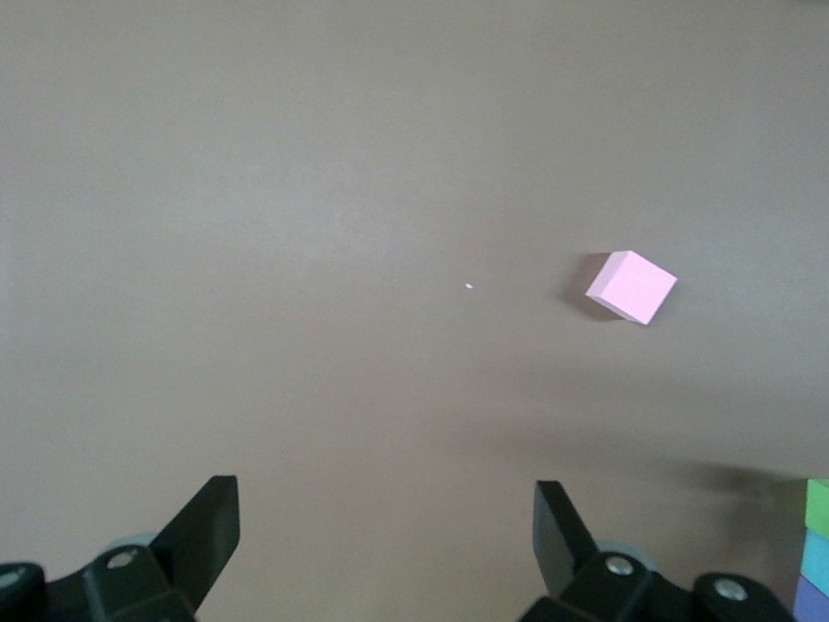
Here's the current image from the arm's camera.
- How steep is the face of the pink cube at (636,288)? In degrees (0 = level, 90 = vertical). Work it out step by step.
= Normal (right, down, forward): x=-0.07, y=0.06, z=-1.00
Up: x=-0.07, y=0.06, z=-1.00
Result: 0°
